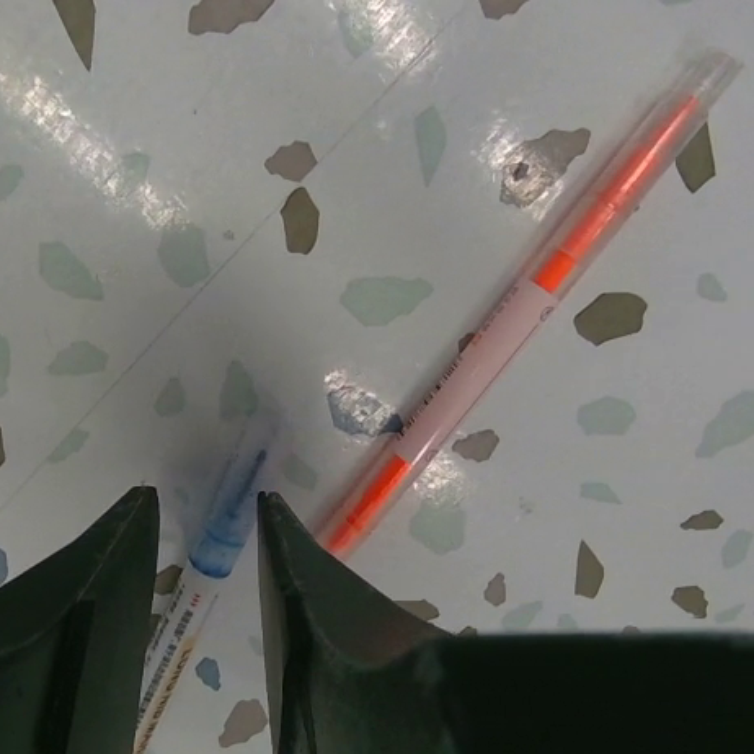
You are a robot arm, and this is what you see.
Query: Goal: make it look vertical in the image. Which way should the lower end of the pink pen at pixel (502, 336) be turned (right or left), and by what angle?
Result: Turn it right by 39°
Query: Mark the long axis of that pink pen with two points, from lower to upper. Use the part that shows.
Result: (330, 550) and (727, 54)
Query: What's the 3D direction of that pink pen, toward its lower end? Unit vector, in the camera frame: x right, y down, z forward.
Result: [-0.58, 0.80, 0.17]
